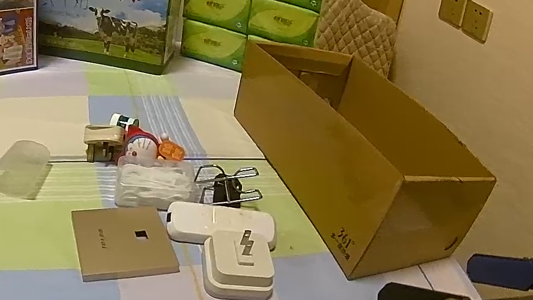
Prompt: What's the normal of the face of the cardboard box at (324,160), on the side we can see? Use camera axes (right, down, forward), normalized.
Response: x=-0.86, y=0.04, z=-0.50

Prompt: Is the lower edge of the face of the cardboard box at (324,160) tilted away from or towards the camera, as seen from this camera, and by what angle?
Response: away by 3°

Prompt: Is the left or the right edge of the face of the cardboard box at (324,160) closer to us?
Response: right

